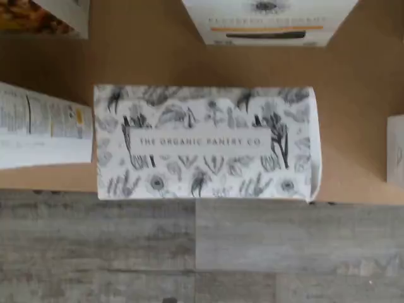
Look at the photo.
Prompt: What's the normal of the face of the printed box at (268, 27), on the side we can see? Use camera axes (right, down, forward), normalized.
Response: (-0.02, 1.00, 0.01)

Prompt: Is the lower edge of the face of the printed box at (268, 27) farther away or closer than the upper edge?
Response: farther away

